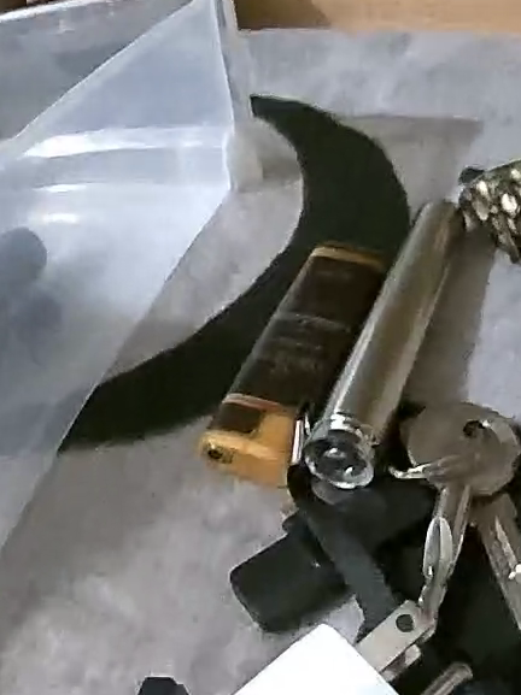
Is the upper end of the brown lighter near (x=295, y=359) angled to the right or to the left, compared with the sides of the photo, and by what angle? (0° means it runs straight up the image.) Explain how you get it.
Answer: Ends: upper (x=364, y=247); lower (x=228, y=472)
Result: right by 31 degrees
